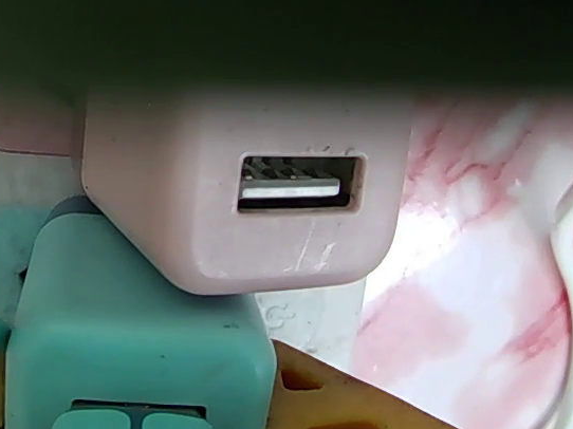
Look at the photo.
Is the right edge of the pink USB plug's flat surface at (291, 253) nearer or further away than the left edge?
further away

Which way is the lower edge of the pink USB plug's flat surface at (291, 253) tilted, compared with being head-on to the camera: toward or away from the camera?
away

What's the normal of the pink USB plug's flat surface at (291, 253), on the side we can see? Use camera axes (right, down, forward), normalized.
x=0.26, y=0.28, z=-0.93

